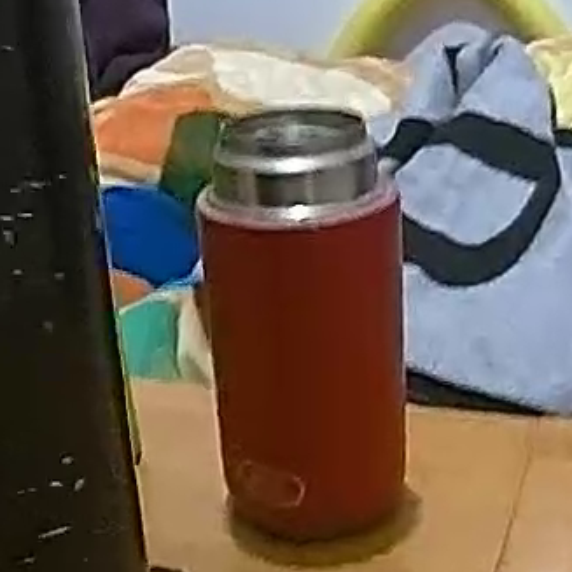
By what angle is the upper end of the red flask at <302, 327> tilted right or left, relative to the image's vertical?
left by 3 deg

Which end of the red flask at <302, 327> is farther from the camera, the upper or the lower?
lower

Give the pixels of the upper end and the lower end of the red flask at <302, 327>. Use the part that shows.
<288, 109> and <312, 546>

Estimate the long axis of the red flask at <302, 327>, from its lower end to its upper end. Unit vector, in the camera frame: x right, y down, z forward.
[-0.06, -0.94, -0.33]

